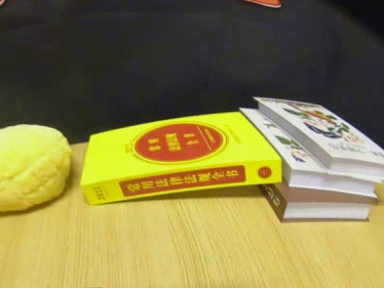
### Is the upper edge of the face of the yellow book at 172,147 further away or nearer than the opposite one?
further away

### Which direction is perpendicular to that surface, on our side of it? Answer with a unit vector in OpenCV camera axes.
[-0.16, -0.87, -0.47]

